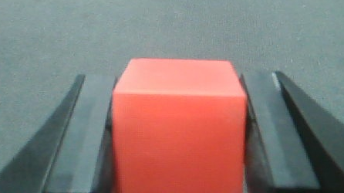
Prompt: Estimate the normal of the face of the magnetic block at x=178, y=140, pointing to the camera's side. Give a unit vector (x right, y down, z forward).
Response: [-0.03, 0.39, -0.92]

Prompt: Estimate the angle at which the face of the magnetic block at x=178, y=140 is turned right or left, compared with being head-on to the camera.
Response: Left by 1°.

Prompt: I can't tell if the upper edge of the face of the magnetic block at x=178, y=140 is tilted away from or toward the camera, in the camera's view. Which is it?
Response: Toward the camera.

